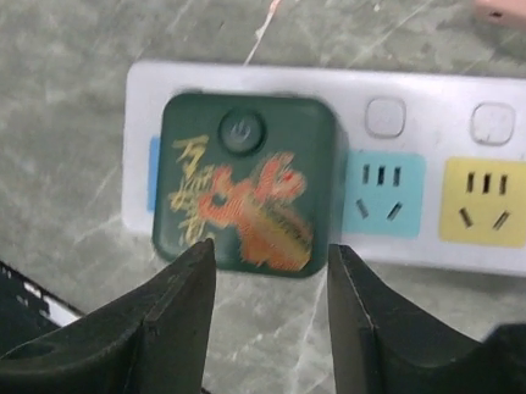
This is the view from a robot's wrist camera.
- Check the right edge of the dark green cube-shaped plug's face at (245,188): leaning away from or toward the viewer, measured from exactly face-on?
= Toward the viewer
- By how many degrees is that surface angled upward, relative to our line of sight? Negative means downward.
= 2
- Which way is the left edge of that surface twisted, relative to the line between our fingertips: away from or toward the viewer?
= Away from the viewer
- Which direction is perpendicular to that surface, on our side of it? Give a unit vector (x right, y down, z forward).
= [-0.22, -0.03, -0.98]
